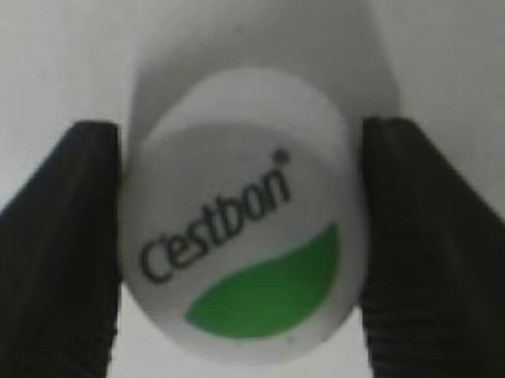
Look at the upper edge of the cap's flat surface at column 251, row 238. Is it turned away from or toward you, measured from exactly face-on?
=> Toward me
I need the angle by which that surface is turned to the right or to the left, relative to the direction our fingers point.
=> 11 degrees to the left
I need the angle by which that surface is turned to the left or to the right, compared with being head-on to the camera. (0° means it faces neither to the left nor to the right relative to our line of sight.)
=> 10 degrees to the left
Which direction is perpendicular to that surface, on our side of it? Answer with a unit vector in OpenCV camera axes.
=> (-0.16, 0.26, -0.95)
